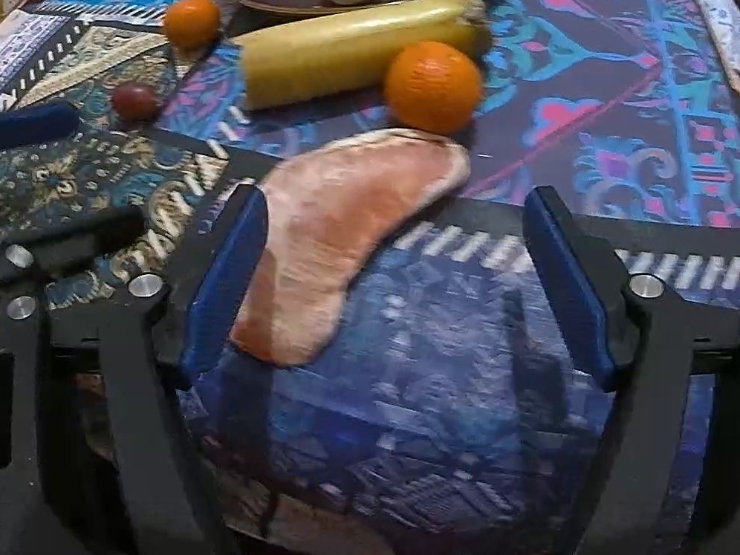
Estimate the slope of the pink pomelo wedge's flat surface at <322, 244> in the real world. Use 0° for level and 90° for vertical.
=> 31°
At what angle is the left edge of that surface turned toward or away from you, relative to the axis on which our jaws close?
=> toward by 18°
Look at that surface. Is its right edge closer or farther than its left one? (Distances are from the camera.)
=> farther
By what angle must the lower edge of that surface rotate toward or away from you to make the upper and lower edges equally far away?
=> turn it away from me by 5°
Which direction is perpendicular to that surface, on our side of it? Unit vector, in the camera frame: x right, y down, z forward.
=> [0.27, -0.02, -0.96]
